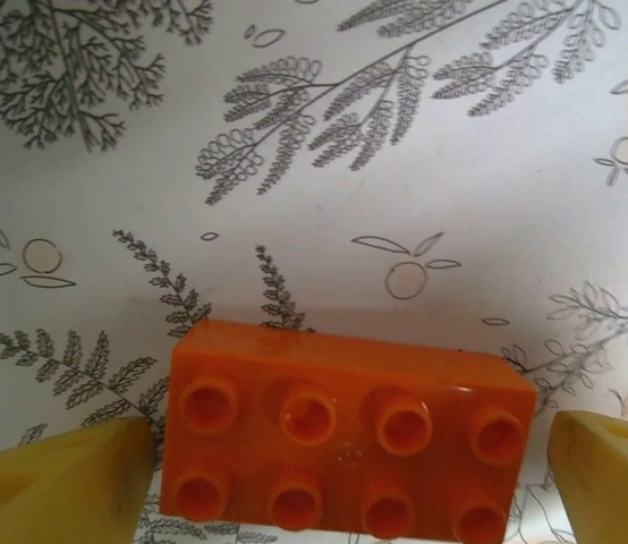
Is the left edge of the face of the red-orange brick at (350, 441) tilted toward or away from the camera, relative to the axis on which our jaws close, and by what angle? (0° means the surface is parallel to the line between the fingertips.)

toward by 1°

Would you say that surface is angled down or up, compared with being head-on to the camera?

down

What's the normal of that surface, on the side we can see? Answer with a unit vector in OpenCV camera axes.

[-0.05, 0.14, -0.99]

